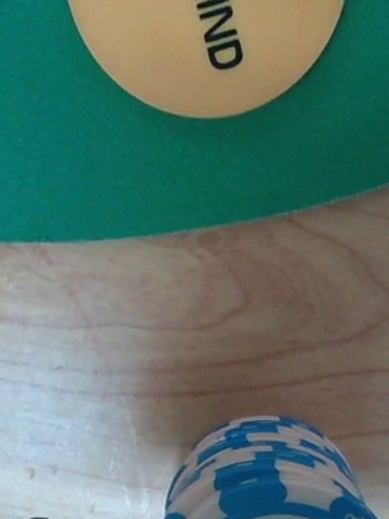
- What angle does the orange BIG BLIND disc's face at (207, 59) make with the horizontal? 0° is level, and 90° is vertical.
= 1°.
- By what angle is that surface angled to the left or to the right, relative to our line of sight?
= 6° left.
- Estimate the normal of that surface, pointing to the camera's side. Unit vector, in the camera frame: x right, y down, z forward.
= (-0.13, 0.11, -0.98)
